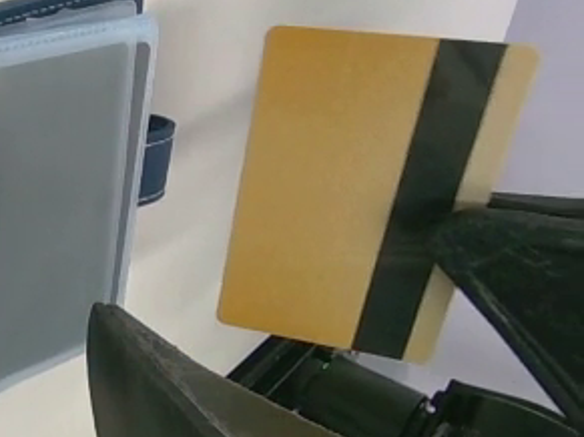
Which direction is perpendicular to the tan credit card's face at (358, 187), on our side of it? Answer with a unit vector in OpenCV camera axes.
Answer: x=0.01, y=0.38, z=-0.93
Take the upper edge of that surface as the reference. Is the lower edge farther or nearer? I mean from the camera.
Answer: farther
